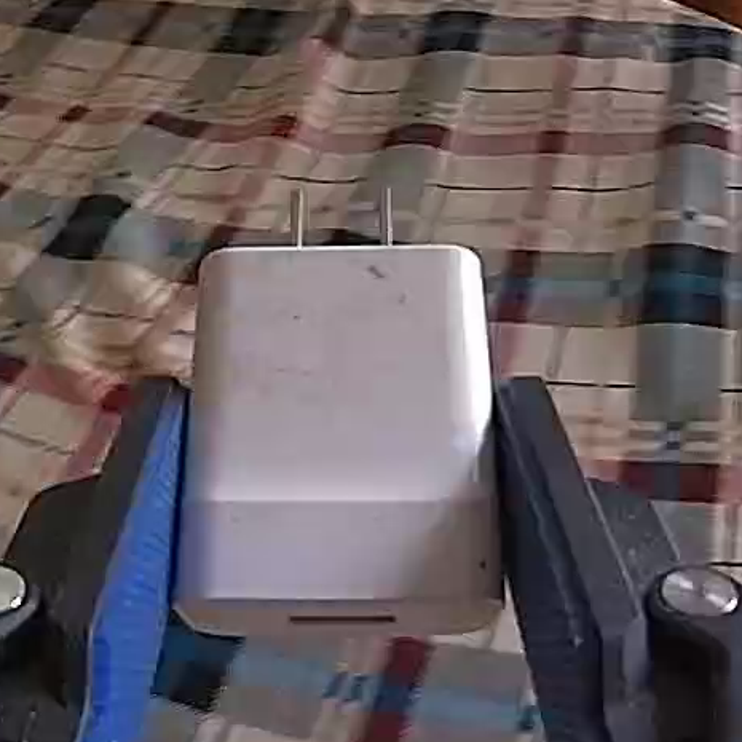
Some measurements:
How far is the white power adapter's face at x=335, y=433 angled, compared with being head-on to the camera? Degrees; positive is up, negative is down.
23
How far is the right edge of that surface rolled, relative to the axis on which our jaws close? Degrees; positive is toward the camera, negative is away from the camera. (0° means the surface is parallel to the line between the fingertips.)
0
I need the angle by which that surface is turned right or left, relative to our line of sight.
right by 1°
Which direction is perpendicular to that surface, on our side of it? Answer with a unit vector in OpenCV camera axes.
[0.04, -0.44, -0.90]
